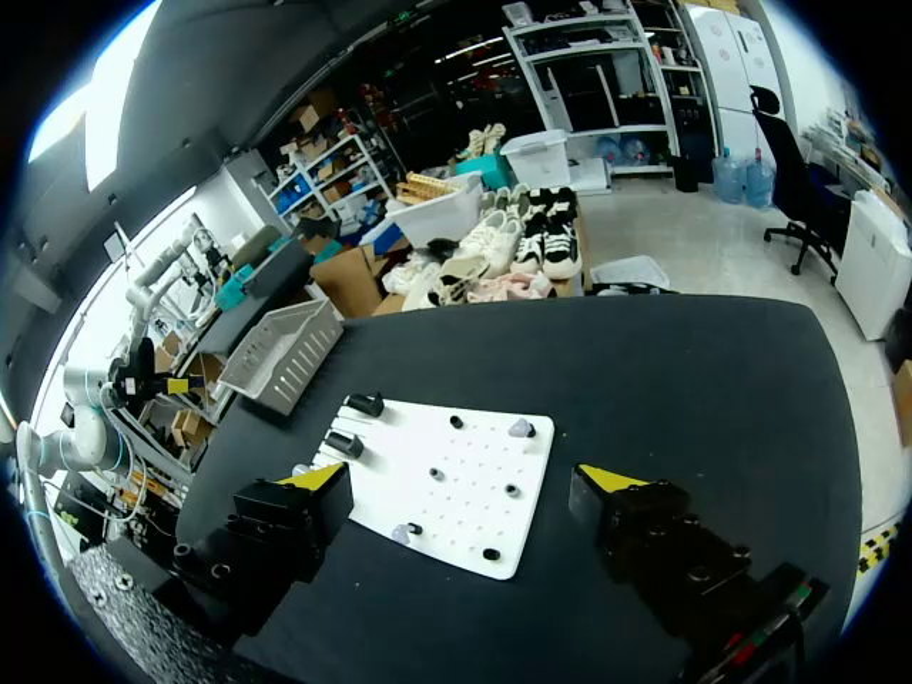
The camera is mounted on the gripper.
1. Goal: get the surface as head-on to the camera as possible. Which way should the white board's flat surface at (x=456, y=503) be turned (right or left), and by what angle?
Turn it 24° right.
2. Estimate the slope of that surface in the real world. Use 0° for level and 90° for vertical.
1°.
